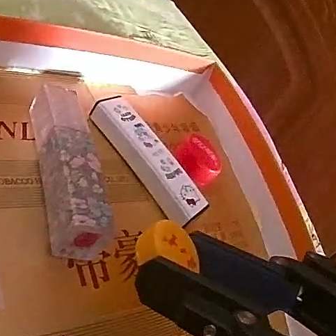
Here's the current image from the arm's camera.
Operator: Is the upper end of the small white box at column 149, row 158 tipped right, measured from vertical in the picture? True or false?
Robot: false
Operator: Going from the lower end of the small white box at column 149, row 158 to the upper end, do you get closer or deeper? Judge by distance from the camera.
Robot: deeper
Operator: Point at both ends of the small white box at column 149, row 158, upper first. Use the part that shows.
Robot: column 100, row 99 and column 194, row 219
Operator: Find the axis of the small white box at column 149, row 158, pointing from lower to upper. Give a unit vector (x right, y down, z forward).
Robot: x=-0.65, y=-0.74, z=0.16
